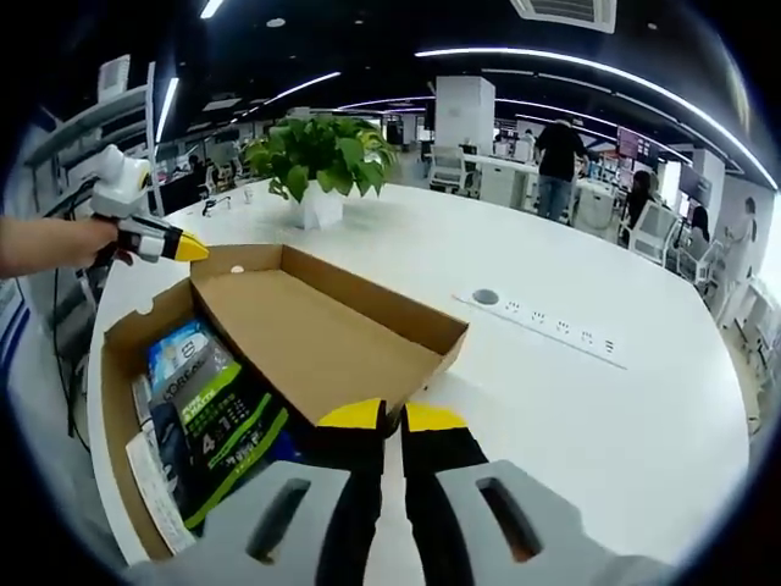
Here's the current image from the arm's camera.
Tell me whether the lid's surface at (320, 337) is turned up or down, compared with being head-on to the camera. Up
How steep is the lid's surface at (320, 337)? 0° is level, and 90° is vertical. 17 degrees
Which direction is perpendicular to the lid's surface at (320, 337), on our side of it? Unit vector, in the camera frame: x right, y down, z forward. (0.18, -0.92, -0.35)
